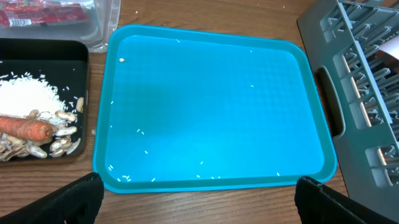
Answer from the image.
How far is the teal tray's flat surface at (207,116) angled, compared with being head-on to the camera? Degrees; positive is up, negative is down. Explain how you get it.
Normal (right, down, forward): (0.20, -0.37, -0.91)
Result: 21
